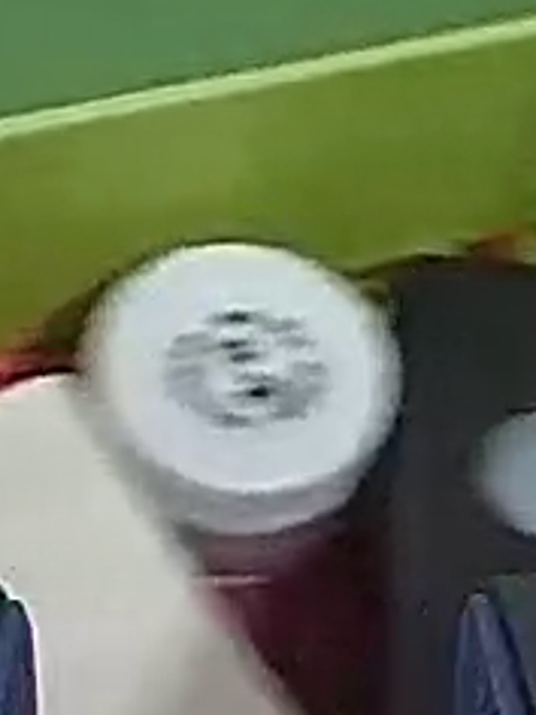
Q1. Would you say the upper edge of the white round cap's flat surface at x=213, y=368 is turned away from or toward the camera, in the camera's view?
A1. away

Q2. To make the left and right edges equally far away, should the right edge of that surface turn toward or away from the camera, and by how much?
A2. turn it toward the camera by 9°

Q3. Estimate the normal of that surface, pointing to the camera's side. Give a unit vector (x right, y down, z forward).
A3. (0.16, -0.52, -0.84)

